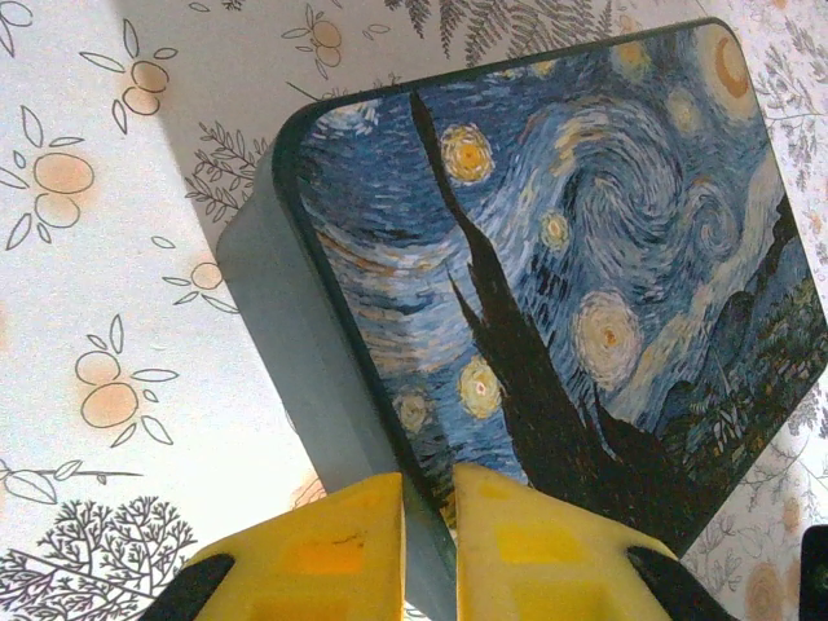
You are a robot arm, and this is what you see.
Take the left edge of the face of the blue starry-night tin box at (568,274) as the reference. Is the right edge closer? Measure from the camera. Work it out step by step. Normal (right, down, forward): x=0.51, y=-0.11, z=-0.85
Result: No.
